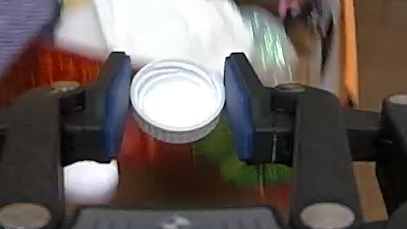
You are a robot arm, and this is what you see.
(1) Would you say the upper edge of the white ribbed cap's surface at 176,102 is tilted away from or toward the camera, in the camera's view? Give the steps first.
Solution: Normal (right, down, forward): x=0.12, y=-0.51, z=-0.85
Result: away from the camera
